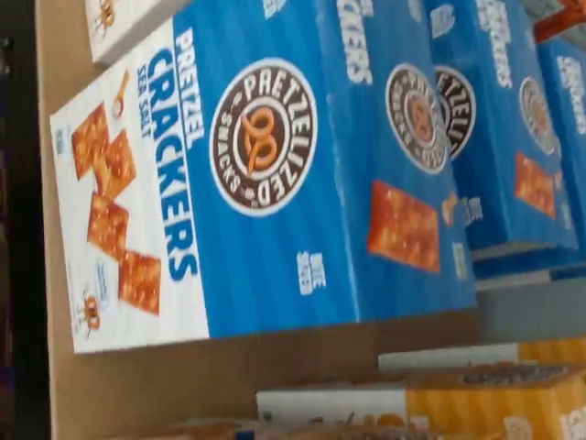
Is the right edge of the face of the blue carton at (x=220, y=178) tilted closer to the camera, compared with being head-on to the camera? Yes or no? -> Yes
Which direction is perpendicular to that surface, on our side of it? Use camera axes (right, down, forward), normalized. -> [-0.70, -0.04, -0.72]
